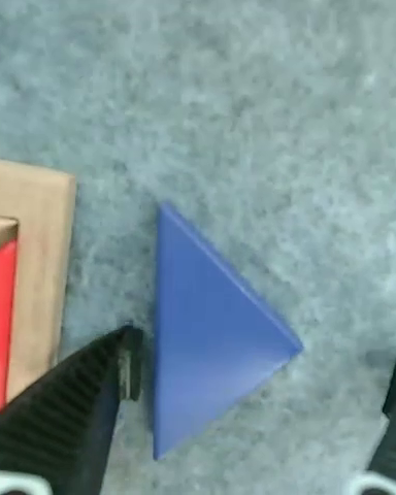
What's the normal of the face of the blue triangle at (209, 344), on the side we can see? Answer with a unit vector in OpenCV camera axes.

x=0.08, y=0.33, z=-0.94

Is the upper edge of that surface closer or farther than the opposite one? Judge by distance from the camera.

Closer.

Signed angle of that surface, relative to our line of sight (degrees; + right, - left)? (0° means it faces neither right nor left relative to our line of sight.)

7

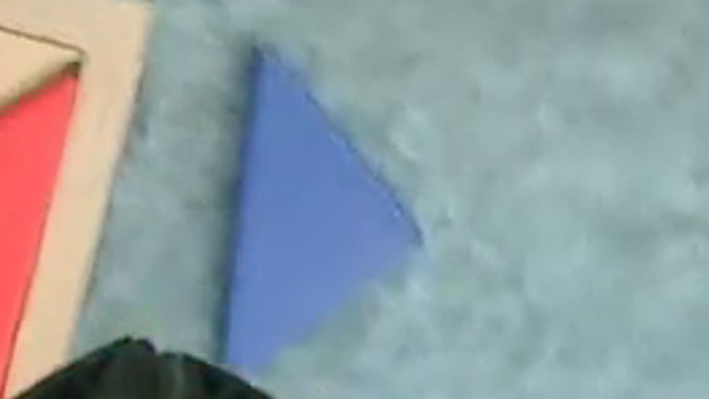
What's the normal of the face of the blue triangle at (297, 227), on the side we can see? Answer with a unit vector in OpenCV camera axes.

x=0.20, y=0.44, z=-0.87

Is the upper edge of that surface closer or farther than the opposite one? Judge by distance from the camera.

Closer.

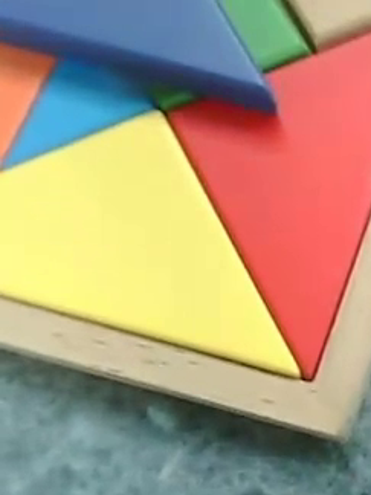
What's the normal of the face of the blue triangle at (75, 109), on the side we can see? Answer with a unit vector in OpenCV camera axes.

x=-0.30, y=-0.40, z=-0.87

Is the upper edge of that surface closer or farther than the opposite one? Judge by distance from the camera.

Farther.

